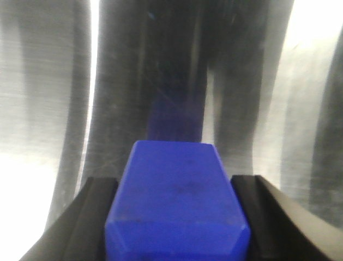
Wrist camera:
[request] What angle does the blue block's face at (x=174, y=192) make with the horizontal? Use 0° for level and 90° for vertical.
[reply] 81 deg
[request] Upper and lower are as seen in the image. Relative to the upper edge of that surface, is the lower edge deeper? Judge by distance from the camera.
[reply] no
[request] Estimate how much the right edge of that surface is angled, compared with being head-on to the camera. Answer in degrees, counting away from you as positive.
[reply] 3
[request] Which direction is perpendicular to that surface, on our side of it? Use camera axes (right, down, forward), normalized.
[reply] x=0.02, y=-0.92, z=-0.40
